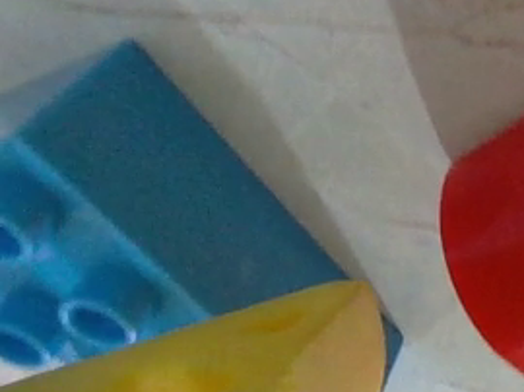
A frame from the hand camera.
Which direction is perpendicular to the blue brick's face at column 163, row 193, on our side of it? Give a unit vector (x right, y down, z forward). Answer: (0.64, -0.18, -0.75)
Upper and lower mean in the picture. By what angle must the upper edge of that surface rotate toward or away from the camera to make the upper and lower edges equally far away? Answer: Turn it toward the camera by 13°
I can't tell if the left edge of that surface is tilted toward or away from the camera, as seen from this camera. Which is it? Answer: Toward the camera
